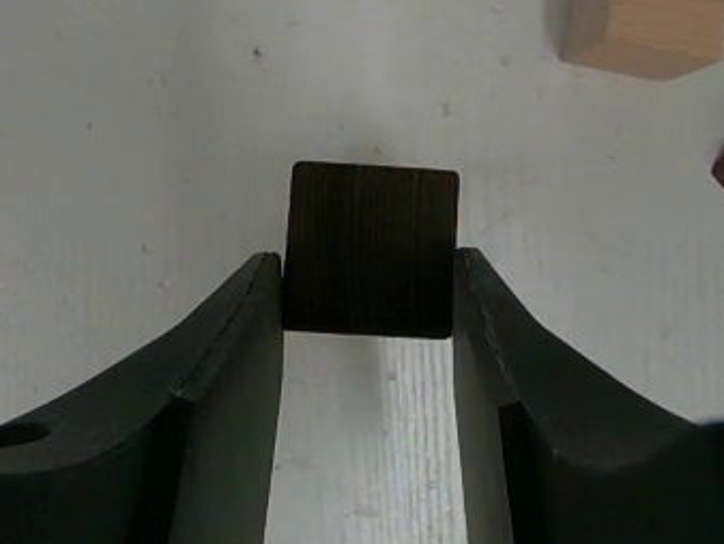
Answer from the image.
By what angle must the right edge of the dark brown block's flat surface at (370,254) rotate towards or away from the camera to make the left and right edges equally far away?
Turn it 5 deg towards the camera.

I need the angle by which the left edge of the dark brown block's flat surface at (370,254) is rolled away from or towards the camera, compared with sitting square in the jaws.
7 deg towards the camera.

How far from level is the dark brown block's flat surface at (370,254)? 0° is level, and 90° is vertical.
5 deg.

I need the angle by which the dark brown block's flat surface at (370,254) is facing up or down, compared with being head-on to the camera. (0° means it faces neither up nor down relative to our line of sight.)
2 deg up.

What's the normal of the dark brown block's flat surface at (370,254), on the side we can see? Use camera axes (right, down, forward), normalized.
(0.07, -0.02, -1.00)

